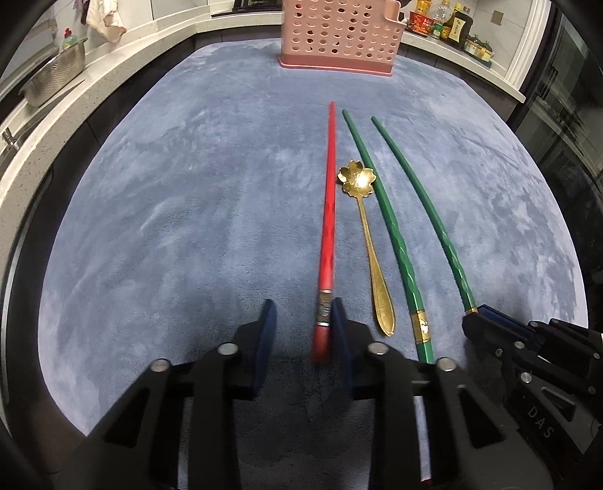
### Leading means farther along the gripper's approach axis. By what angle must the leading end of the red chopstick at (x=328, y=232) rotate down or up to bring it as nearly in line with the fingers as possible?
Turn it 48 degrees down.

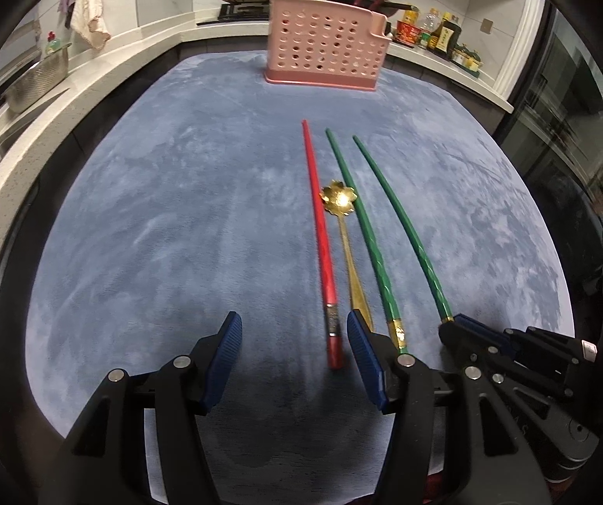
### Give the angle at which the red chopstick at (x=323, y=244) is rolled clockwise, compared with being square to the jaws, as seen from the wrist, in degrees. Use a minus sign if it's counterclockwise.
-4

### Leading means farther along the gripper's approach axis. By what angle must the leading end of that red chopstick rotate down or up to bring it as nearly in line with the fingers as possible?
Turn it 47 degrees down.

